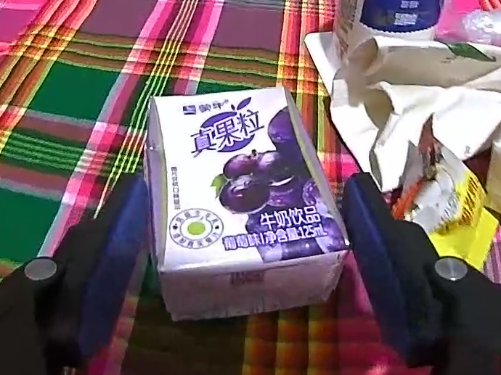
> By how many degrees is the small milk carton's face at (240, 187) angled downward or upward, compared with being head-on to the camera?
33° up
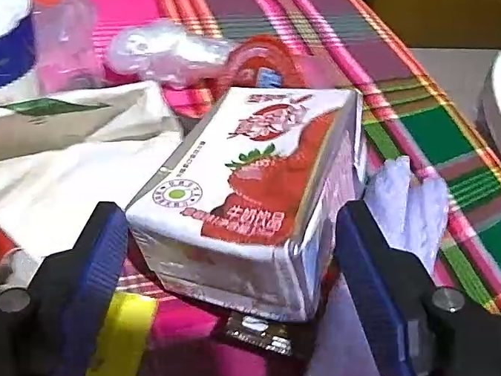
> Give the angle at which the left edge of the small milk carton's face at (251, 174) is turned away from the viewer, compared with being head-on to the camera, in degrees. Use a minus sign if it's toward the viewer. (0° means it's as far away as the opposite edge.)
14
